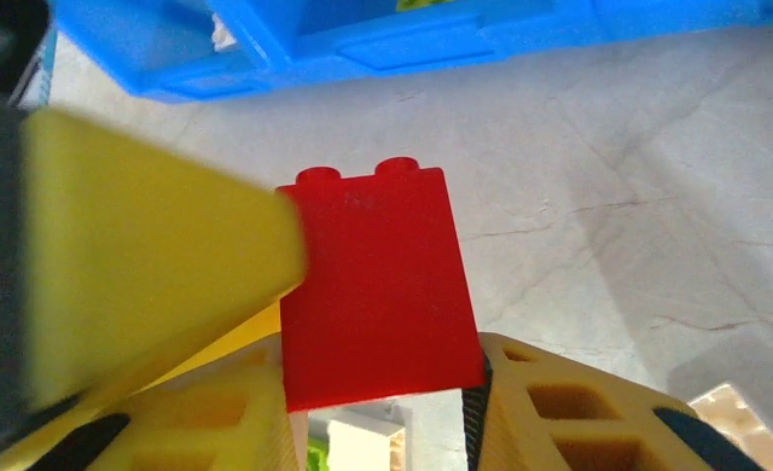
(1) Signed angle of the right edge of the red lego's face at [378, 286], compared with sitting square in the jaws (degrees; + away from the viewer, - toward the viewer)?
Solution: 2
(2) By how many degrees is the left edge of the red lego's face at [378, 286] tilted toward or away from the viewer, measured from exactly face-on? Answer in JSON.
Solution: {"direction": "toward", "degrees": 1}
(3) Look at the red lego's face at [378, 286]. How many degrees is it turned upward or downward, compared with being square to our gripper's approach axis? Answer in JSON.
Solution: {"direction": "up", "degrees": 45}
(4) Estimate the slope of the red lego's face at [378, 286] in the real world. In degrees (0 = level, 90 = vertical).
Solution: 38 degrees
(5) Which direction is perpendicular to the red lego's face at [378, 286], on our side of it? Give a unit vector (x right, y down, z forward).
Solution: [0.03, -0.22, -0.97]
